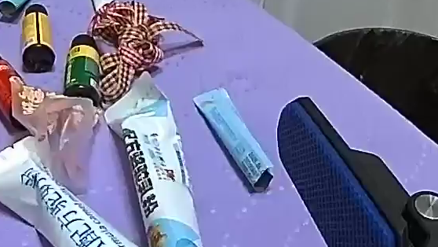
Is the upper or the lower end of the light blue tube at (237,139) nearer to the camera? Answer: lower
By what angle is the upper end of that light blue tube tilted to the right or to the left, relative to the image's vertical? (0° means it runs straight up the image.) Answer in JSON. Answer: {"direction": "left", "degrees": 33}
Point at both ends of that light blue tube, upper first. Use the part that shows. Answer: (205,90) and (268,187)
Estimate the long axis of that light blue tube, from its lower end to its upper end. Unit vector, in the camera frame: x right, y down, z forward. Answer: x=-0.38, y=-0.59, z=0.71
